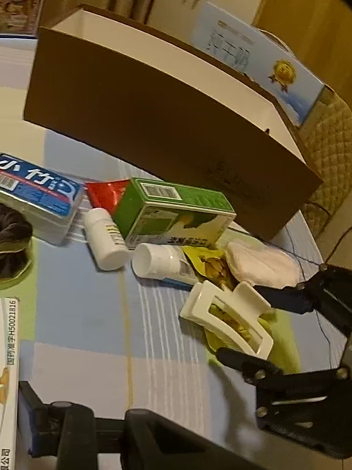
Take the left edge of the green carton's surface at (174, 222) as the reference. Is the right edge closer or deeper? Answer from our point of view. Deeper.
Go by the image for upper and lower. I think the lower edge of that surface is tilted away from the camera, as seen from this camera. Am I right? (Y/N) Y
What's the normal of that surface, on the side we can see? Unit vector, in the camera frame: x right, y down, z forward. x=0.44, y=0.72, z=-0.54
